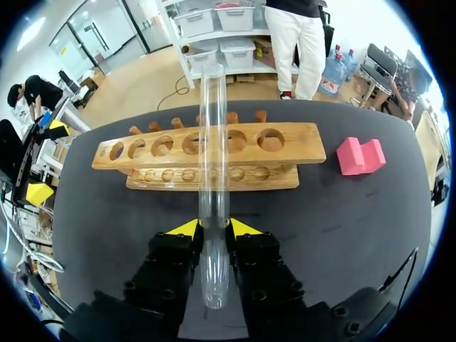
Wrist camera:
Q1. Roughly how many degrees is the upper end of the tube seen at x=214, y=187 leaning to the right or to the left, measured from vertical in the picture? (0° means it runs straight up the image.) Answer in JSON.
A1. {"direction": "none", "degrees": 0}

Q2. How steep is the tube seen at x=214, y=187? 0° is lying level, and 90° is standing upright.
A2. 16 deg

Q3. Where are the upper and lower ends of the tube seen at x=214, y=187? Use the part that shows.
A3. x=215, y=63 and x=215, y=308

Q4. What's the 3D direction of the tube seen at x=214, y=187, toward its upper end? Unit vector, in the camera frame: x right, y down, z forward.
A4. x=-0.01, y=-1.00, z=0.09

